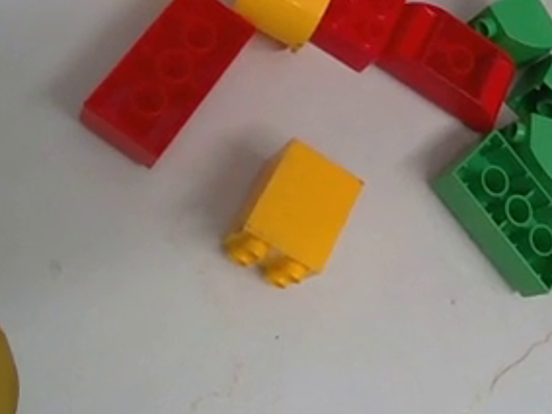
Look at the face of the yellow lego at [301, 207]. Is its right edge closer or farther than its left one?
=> Farther
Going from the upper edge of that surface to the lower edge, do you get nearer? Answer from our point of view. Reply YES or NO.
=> YES
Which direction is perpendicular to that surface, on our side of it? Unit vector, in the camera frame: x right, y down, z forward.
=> (0.27, -0.18, -0.95)
